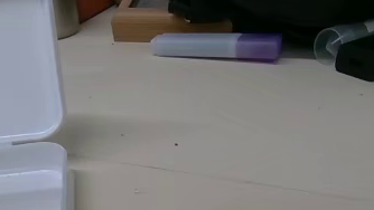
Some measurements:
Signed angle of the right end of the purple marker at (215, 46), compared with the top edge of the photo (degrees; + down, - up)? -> 1
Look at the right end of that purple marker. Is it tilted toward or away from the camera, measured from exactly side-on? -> toward the camera
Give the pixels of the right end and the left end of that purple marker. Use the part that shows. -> (282, 47) and (151, 46)
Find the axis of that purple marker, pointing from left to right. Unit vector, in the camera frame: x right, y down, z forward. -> (0.97, 0.06, -0.25)
